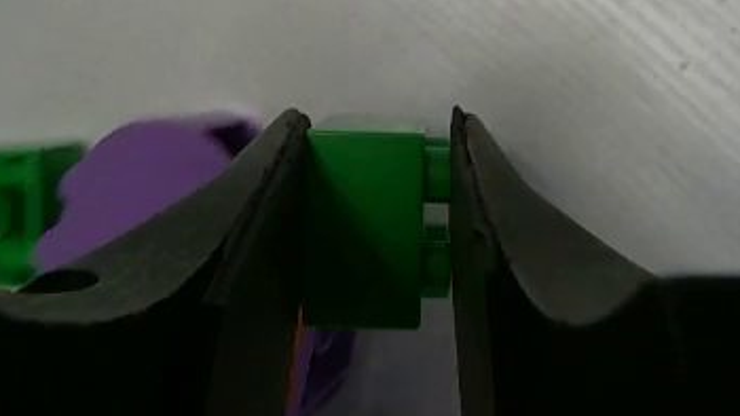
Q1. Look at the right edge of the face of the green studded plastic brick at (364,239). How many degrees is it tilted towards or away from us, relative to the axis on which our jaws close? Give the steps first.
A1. Normal (right, down, forward): [-0.09, 0.25, -0.96]
Line between the fingertips: [1.00, 0.01, -0.05]
Result: 2° towards

